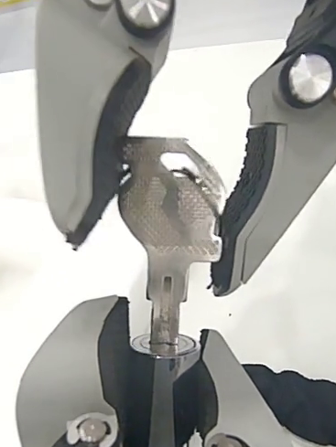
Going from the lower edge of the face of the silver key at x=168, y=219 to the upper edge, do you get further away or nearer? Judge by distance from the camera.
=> nearer
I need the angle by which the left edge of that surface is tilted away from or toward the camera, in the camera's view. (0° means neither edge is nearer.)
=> toward the camera by 2°
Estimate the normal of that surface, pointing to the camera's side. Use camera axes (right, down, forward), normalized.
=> (0.03, 0.22, -0.97)
